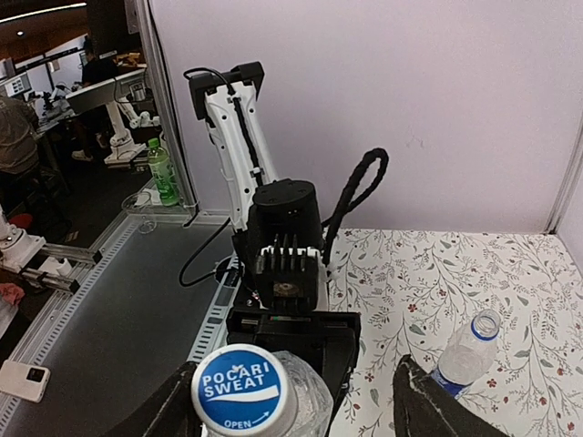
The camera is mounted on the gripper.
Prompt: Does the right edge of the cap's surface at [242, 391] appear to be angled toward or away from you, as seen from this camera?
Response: Toward me

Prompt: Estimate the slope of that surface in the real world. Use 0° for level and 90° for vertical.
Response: 17 deg

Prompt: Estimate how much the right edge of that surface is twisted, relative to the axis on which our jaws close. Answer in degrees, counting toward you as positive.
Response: 7

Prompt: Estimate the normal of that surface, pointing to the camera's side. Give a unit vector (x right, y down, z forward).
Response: (-0.14, -0.59, -0.79)

